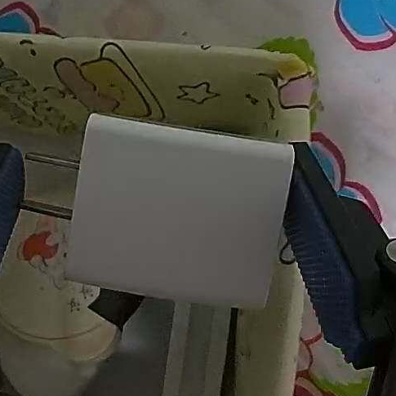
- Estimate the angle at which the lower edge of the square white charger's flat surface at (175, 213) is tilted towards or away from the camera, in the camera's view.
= Away by 8 degrees.
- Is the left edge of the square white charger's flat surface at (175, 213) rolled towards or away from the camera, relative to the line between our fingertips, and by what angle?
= Away by 4 degrees.
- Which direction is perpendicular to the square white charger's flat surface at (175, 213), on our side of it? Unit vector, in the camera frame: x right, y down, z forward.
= x=0.02, y=0.11, z=-0.99
